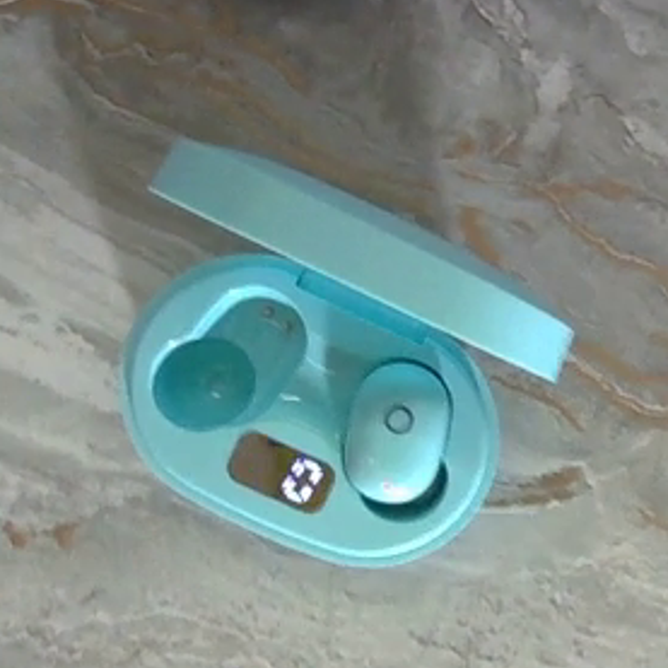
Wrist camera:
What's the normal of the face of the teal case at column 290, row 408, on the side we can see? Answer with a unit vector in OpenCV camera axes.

x=-0.13, y=-0.01, z=-0.99

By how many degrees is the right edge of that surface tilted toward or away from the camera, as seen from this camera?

10 degrees toward the camera

